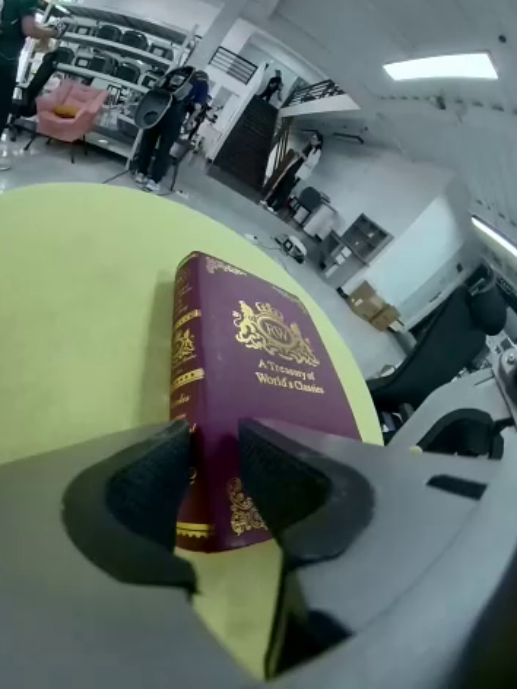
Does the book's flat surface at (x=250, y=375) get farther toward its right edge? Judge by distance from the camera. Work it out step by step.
Normal (right, down, forward): x=0.62, y=-0.53, z=-0.58
Result: Yes
